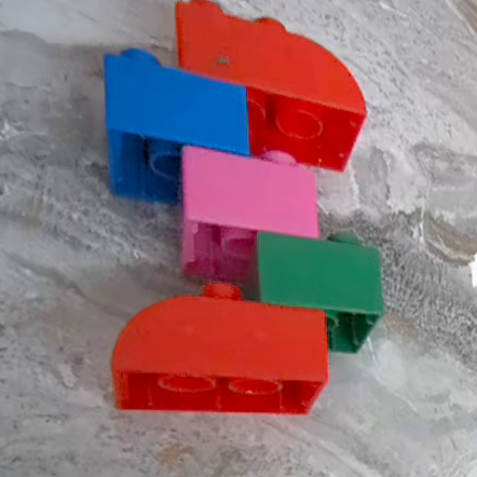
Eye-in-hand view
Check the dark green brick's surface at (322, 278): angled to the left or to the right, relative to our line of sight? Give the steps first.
Normal (right, down, forward): (0.09, -0.46, -0.88)
Result: Right
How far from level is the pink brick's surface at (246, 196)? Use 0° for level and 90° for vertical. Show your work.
Normal (right, down, forward): (0.11, -0.42, -0.90)
Up: (0.12, -0.45, -0.88)
Result: 2°
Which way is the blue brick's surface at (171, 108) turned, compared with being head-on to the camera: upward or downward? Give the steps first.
Normal (right, down, forward): (0.12, -0.40, -0.91)
Result: Up
